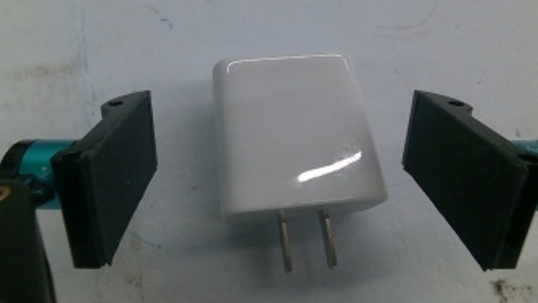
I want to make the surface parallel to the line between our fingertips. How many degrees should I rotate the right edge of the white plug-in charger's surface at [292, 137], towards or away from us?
turn it 1 deg towards us
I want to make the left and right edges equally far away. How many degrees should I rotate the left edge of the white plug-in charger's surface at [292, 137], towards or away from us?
turn it 8 deg away from us
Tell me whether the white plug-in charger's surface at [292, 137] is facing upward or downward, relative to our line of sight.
upward
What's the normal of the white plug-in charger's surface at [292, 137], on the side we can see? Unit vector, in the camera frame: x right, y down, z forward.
x=0.06, y=-0.31, z=-0.95
